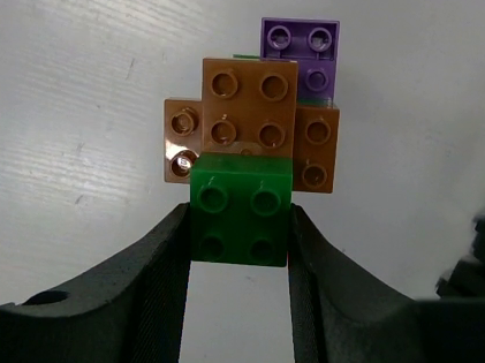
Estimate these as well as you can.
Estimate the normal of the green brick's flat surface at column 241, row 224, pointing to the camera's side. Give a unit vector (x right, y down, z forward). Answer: [-0.09, 0.26, -0.96]
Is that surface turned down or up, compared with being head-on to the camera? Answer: down
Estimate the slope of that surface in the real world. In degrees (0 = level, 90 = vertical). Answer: 10 deg
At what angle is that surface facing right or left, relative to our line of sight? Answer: left by 6 deg
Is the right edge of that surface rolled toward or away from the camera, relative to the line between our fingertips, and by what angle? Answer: toward by 3 deg
